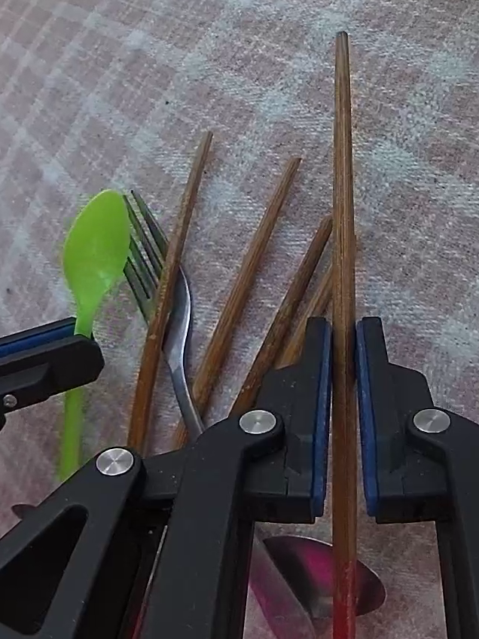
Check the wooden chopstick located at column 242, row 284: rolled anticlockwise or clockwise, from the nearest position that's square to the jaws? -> clockwise
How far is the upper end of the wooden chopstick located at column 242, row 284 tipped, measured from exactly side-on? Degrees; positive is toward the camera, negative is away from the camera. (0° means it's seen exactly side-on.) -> 6
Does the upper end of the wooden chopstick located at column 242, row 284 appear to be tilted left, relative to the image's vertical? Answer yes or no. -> no
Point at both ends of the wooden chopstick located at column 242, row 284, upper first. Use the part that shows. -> column 296, row 156 and column 193, row 413
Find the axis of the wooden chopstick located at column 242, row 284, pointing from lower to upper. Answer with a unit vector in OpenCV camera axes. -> [0.37, -0.92, -0.16]
